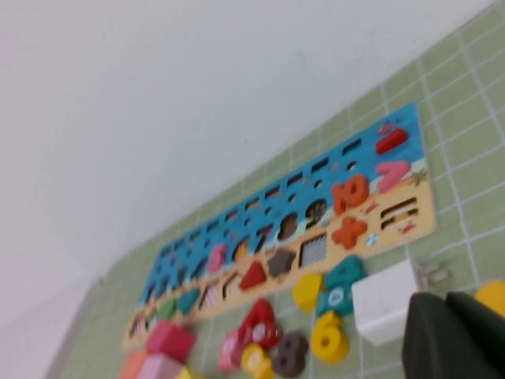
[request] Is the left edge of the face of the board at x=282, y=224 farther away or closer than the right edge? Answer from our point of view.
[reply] Farther away.
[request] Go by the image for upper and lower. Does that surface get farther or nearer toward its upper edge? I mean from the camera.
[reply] Farther.
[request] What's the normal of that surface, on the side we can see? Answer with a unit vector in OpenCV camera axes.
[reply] (-0.70, -0.58, -0.43)
